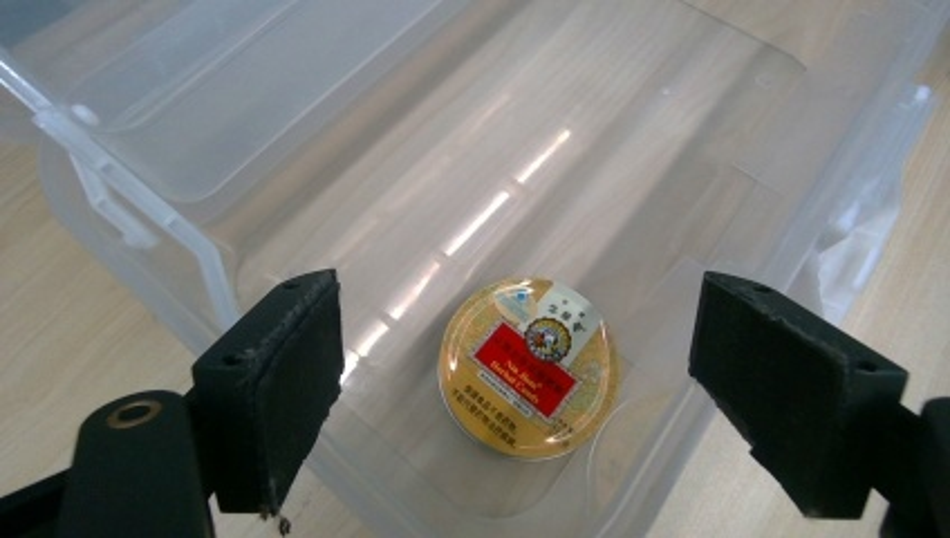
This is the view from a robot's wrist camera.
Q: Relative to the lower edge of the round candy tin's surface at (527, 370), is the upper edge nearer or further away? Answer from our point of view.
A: Further away
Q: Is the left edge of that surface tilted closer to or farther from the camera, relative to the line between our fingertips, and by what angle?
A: 0°
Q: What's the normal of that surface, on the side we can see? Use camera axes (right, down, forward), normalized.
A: x=0.01, y=-0.37, z=-0.93
